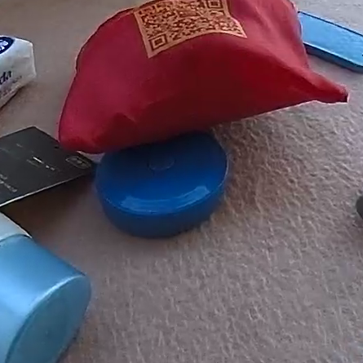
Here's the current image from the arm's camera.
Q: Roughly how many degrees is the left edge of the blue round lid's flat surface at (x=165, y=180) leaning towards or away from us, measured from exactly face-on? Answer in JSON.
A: {"direction": "away", "degrees": 3}
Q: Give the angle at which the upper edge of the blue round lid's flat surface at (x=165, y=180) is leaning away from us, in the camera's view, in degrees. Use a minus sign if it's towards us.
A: 43
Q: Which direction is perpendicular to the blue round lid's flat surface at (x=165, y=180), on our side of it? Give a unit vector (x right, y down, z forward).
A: (-0.01, -0.69, -0.73)
